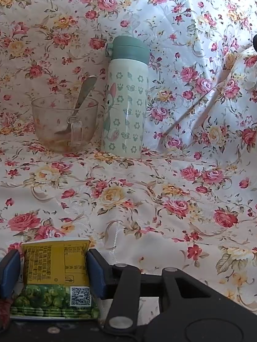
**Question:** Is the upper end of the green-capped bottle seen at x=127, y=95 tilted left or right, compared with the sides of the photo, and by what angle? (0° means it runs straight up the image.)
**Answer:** right by 5°

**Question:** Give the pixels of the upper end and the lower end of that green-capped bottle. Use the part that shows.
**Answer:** x=130, y=35 and x=120, y=156

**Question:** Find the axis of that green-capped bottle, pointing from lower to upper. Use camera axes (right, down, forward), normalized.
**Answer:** (0.16, -0.97, -0.17)

